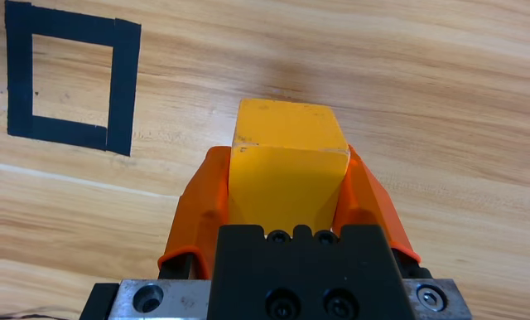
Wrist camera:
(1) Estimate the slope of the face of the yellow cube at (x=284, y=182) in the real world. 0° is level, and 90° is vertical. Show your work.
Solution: Normal (right, down, forward): [0.00, 0.50, -0.86]
Up: [-0.05, 0.31, -0.95]
Result: 12°
